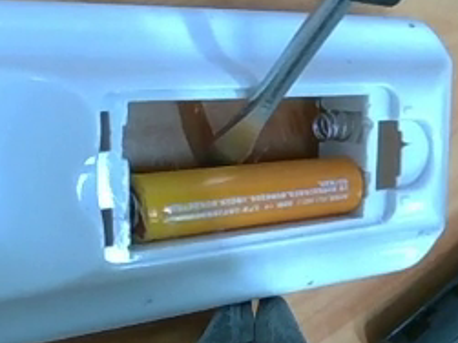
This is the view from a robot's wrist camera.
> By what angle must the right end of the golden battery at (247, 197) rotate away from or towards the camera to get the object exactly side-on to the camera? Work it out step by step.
Ends: right (363, 184); left (130, 210)
Axis, left to right (right, down, forward): [0.84, -0.08, 0.54]
Result: turn it towards the camera by 34°
